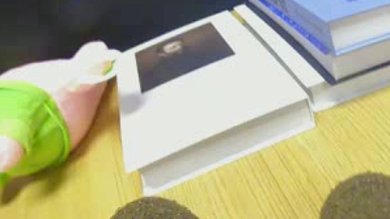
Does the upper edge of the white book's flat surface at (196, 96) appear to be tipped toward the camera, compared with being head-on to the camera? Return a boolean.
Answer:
False
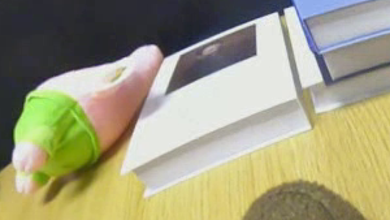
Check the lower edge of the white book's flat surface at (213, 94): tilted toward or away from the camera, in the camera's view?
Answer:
Toward
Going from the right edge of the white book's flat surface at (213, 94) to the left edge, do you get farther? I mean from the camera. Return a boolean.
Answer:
True
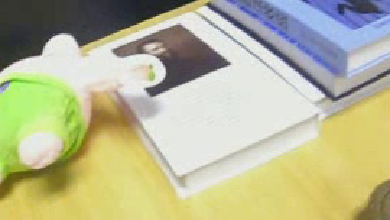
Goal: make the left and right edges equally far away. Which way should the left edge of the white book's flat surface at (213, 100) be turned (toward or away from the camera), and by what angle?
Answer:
Turn it 7 degrees toward the camera
